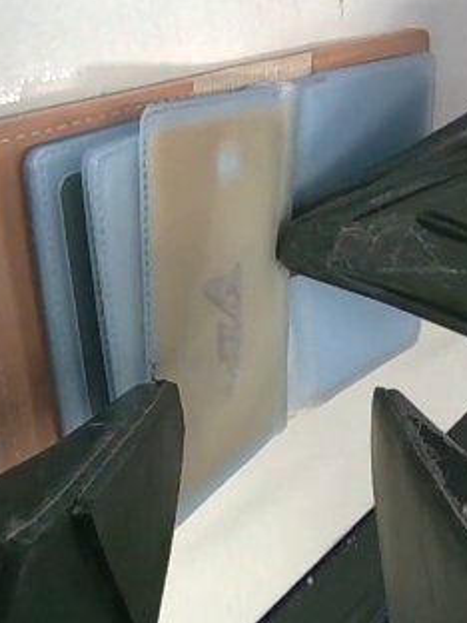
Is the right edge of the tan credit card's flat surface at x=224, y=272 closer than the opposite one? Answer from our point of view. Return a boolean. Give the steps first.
Normal (right, down, forward): x=0.76, y=0.27, z=-0.59
Result: False
